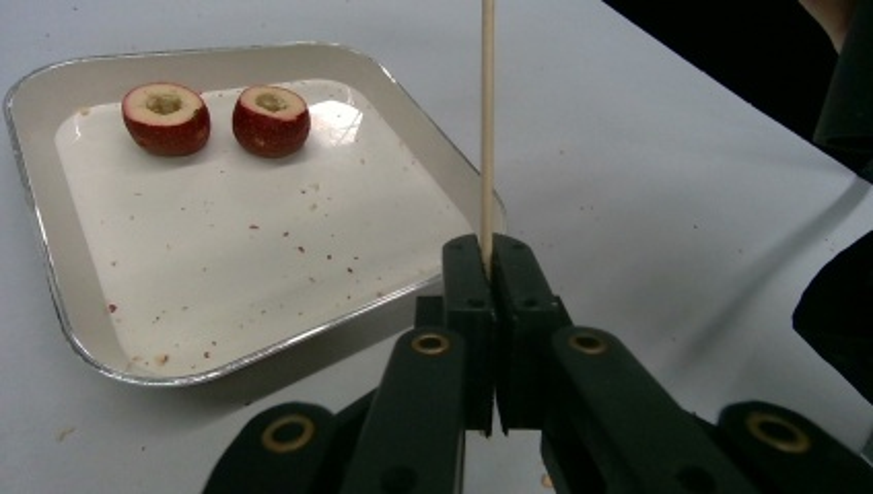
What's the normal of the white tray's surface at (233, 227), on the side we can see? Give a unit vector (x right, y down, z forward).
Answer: (0.26, -0.61, -0.75)
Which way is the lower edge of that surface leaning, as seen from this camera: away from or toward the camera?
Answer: Toward
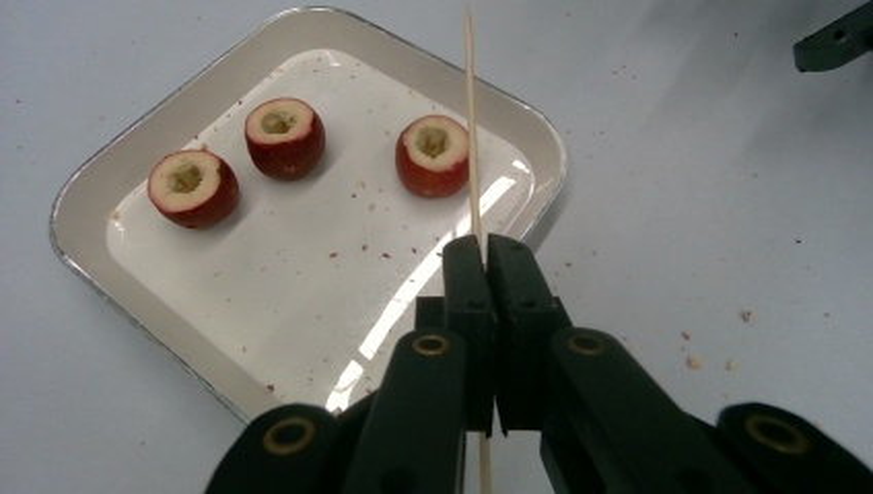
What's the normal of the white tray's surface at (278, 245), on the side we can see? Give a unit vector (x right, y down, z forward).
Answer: (0.00, -0.42, -0.91)
